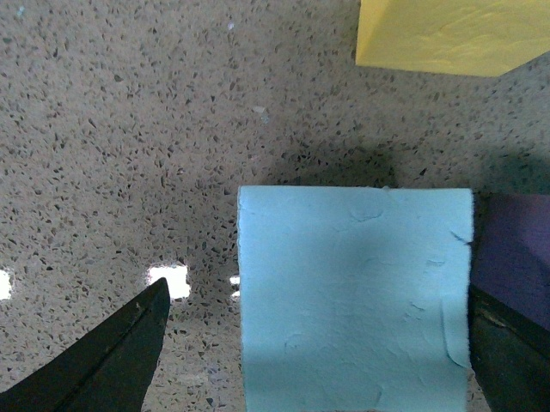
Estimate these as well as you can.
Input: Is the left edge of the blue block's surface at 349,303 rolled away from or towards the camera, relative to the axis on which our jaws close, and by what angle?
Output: 1° away
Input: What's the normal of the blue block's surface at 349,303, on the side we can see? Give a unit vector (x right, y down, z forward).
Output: (-0.02, 0.05, -1.00)
